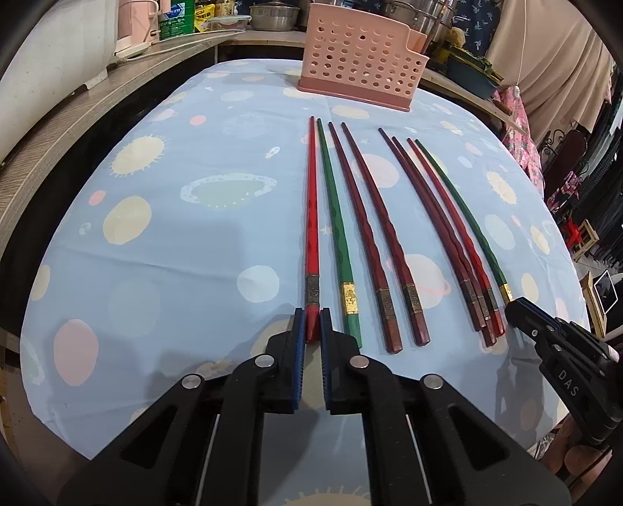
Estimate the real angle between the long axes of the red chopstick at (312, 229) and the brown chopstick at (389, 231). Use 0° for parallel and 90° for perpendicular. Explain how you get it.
Ends: lower (312, 341); upper (311, 116)
Axis, upper to lower (right, down, forward): (0.00, 0.85, -0.52)
Other ends: upper (342, 122); lower (424, 345)
Other axis, lower to upper: (-0.13, -0.85, 0.51)
Result: 8 degrees
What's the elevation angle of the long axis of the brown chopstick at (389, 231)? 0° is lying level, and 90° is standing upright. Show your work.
Ends: upper (342, 122); lower (424, 345)
Axis, lower to upper (right, down, forward): (-0.13, -0.85, 0.51)
Up: (0.14, -0.52, -0.85)
Result: 0 degrees
